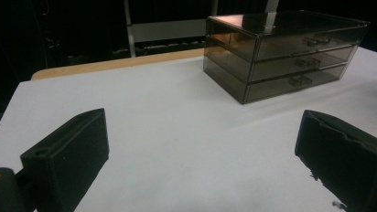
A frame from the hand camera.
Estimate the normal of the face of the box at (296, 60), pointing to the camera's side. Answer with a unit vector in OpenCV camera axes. (0.41, 0.50, -0.76)
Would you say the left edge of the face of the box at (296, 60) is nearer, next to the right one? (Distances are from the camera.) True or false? true
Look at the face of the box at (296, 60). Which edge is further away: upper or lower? the lower edge
